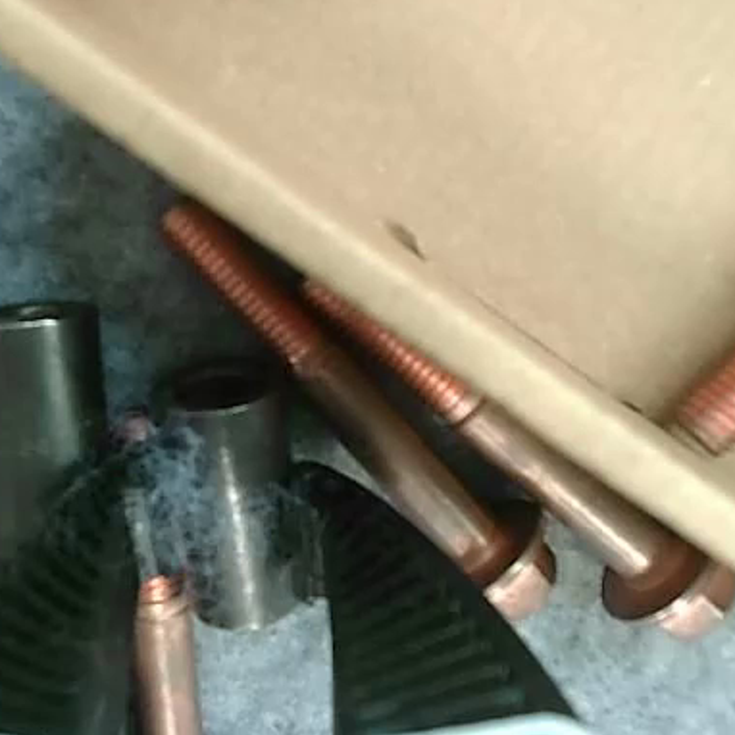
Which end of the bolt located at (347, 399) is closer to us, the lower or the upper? the upper end
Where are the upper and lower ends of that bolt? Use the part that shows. (174, 206) and (536, 609)
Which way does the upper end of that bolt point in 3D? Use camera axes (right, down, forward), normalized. x=-0.64, y=-0.73, z=-0.24
